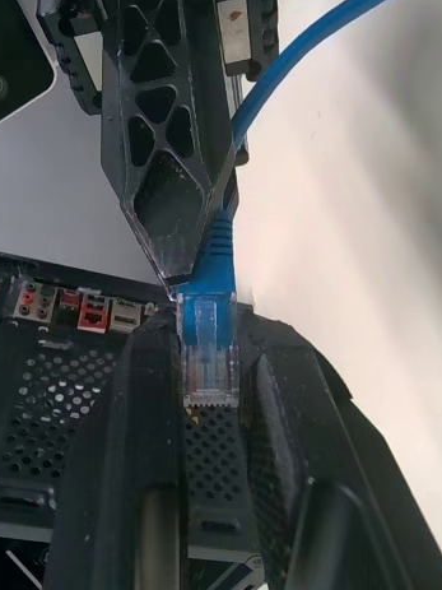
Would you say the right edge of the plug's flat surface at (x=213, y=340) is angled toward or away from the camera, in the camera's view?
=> Toward the camera.
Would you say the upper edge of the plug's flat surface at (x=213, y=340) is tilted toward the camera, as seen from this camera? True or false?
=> False.
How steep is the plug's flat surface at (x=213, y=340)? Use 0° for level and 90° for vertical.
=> 60 degrees.
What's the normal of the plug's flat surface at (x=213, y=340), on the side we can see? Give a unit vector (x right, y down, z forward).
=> [-0.17, -0.40, -0.90]
